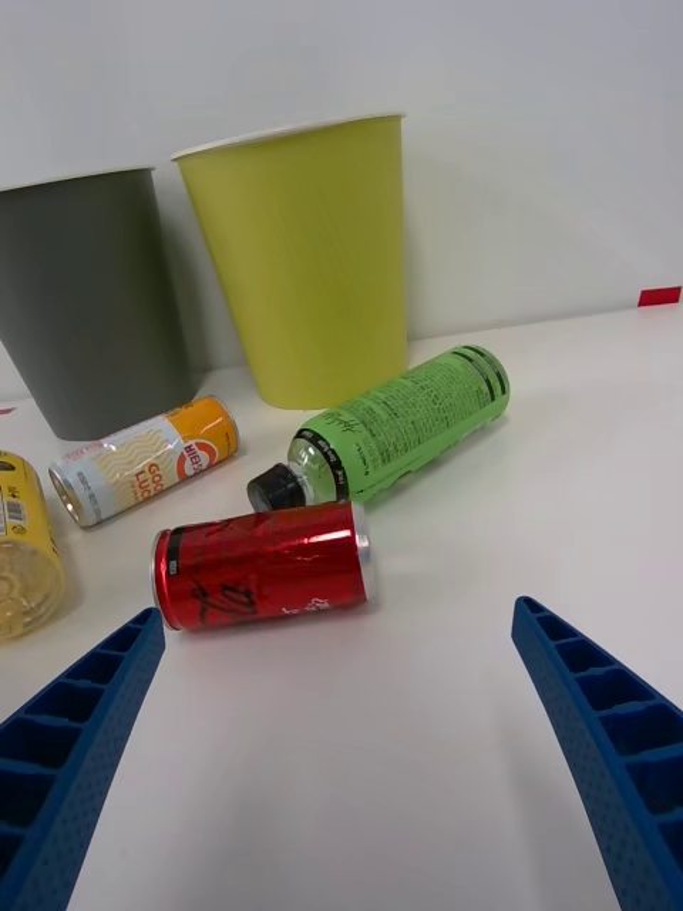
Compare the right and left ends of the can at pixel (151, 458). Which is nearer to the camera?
Left.
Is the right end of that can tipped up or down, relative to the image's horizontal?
Up.
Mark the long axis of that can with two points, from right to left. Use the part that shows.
(233, 419) and (63, 501)
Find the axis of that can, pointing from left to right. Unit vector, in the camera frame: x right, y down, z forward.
x=0.73, y=-0.43, z=0.53
